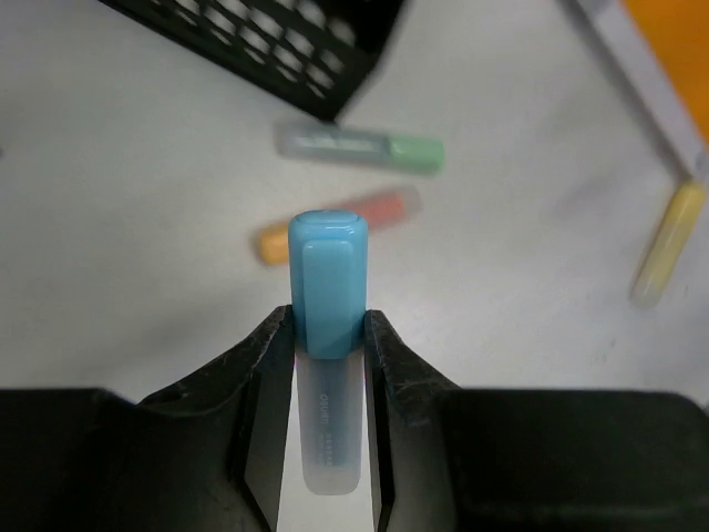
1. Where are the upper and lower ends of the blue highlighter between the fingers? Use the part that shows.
(327, 210) and (334, 494)
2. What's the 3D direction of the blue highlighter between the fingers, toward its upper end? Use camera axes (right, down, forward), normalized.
x=0.01, y=-0.88, z=-0.48
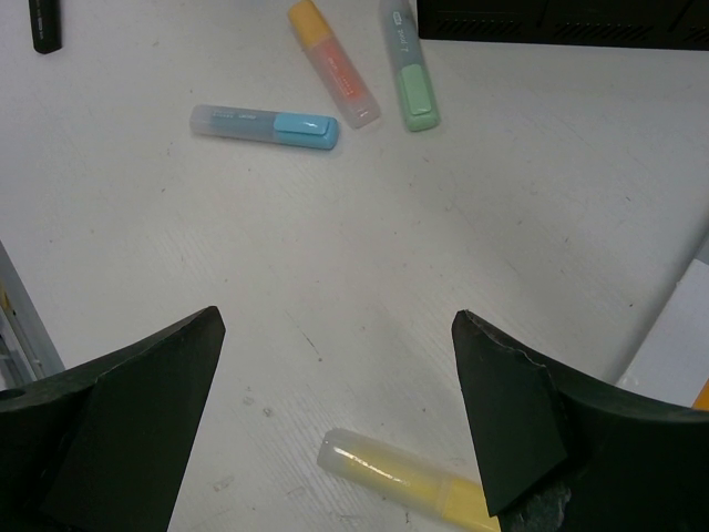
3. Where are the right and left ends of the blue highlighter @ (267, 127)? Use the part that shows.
(338, 135) and (191, 119)
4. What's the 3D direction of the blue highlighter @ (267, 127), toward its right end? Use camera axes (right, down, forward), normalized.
x=0.94, y=0.19, z=-0.28
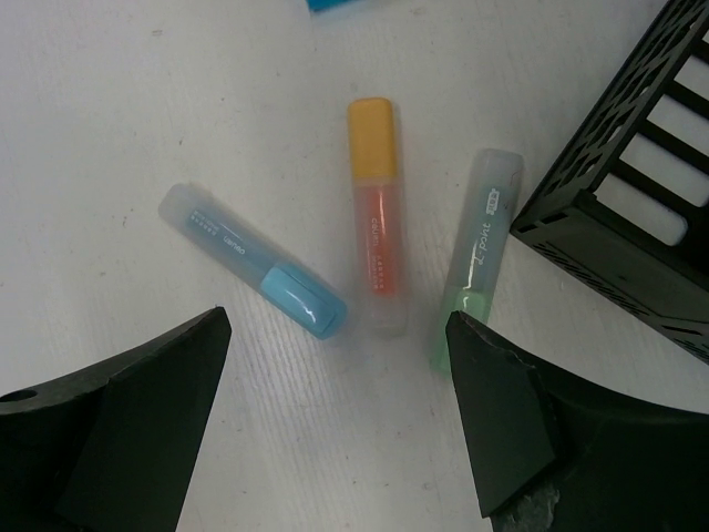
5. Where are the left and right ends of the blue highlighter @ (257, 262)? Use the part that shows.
(167, 193) and (340, 326)
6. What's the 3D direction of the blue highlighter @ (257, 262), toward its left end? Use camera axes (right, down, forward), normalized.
x=-0.80, y=-0.58, z=0.17
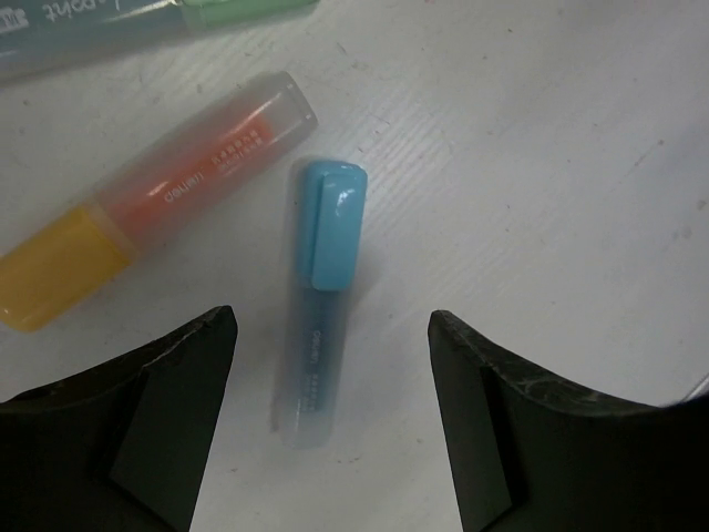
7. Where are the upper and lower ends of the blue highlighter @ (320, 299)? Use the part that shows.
(342, 161) and (297, 444)
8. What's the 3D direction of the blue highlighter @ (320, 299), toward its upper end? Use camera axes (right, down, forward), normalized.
x=0.17, y=-0.93, z=-0.32
